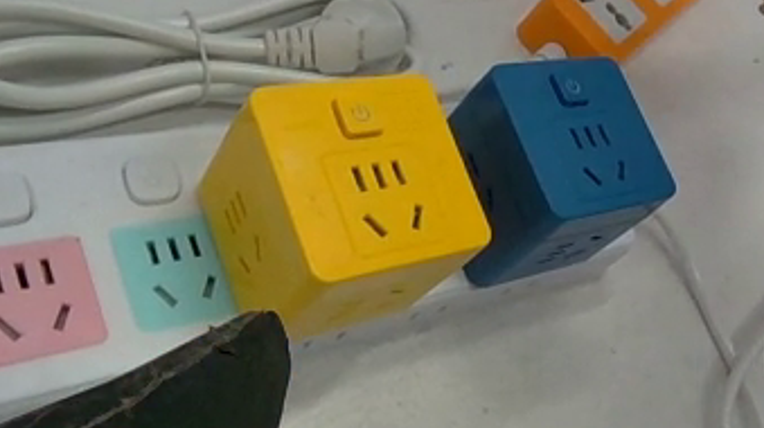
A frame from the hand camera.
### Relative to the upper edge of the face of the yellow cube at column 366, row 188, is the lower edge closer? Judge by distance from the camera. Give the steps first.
Normal (right, down, forward): [0.38, -0.39, -0.84]
Result: yes

